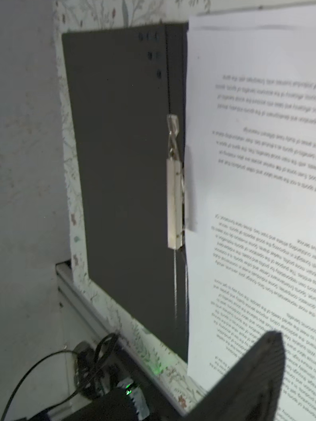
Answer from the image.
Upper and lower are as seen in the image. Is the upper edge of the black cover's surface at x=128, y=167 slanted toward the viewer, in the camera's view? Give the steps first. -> Normal (right, down, forward): [-0.91, 0.15, -0.38]
Result: Yes.
